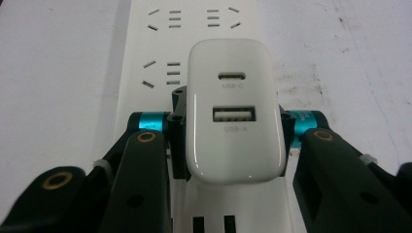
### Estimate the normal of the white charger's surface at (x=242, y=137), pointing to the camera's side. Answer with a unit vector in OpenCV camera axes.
x=0.04, y=-0.33, z=-0.94

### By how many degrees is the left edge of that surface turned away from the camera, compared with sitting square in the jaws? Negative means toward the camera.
-2

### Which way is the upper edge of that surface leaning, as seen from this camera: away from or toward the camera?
away

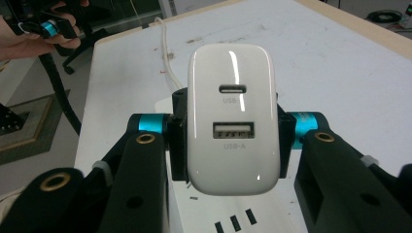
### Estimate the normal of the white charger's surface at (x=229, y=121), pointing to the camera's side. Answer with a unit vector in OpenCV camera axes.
x=0.01, y=-0.09, z=-1.00

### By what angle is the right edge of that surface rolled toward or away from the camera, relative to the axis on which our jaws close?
0 deg

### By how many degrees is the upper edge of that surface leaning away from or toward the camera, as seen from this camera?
4 deg away

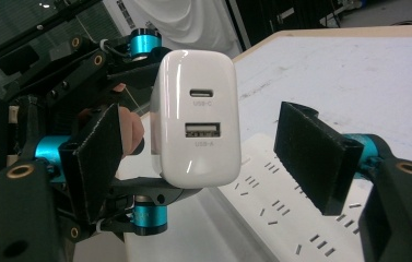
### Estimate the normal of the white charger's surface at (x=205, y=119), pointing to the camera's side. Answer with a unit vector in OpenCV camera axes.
x=0.26, y=-0.14, z=-0.95

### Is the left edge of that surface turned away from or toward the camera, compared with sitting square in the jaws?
toward

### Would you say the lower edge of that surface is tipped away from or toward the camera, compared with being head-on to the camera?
toward

